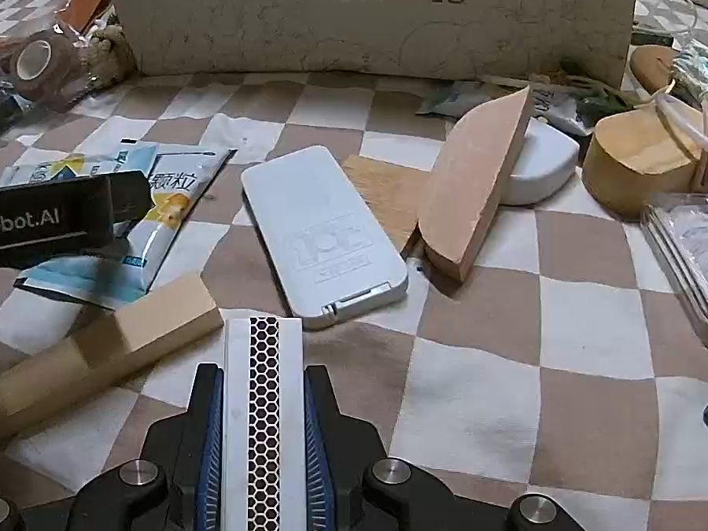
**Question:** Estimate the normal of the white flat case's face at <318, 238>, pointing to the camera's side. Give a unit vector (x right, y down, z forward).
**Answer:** [-0.10, -0.65, -0.76]

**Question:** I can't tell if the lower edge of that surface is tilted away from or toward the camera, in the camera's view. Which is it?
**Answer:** toward

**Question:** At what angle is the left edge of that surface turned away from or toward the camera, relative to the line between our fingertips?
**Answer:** away by 14 degrees

